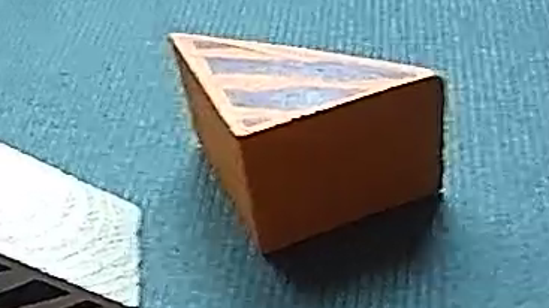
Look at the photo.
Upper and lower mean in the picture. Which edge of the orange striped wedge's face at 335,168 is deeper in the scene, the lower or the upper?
Lower

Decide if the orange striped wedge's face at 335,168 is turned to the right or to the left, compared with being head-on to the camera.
Right

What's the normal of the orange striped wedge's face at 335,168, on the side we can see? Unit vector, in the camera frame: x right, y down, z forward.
(0.35, 0.55, -0.76)

